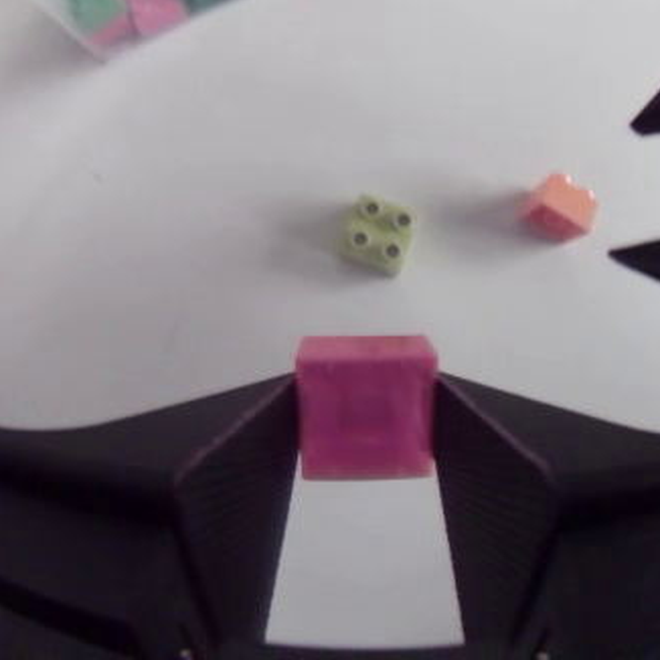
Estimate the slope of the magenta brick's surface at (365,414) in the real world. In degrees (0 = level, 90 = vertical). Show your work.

Normal (right, down, forward): [-0.08, 0.21, -0.97]
Up: [-0.02, -0.01, -1.00]
Result: 14 deg.

